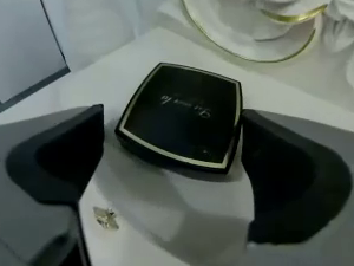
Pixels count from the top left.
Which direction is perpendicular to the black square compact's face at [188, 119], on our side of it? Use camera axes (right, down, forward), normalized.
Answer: x=-0.01, y=-0.41, z=-0.91
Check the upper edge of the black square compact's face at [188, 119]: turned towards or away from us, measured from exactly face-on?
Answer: away from us
